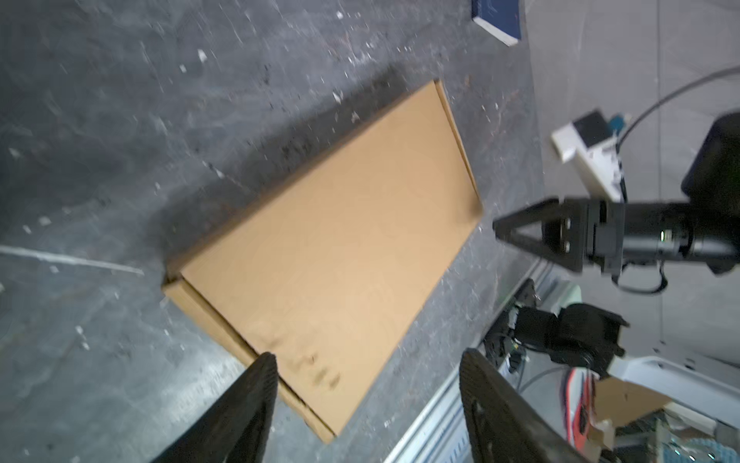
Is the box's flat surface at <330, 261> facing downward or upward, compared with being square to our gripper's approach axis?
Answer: upward
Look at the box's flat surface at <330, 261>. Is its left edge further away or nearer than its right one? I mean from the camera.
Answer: nearer
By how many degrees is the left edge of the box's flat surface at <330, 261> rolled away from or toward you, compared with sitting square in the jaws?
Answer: toward me by 38°
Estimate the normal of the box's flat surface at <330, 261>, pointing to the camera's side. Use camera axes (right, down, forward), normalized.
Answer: (0.62, 0.04, -0.78)
